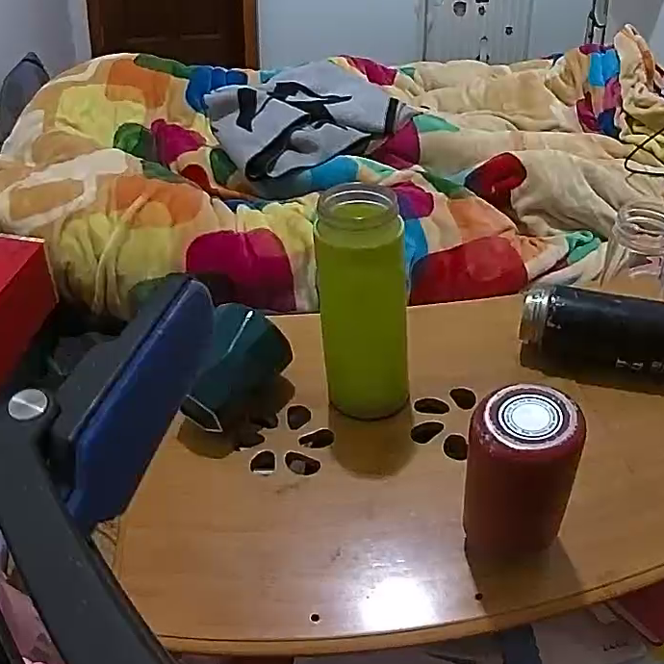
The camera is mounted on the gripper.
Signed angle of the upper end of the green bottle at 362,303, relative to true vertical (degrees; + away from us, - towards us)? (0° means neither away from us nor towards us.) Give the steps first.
Ends: upper 355,184; lower 372,420
Axis, lower to upper (right, down, forward): [-0.08, -0.79, -0.61]
Up: [-0.06, -0.77, -0.63]
Result: 2

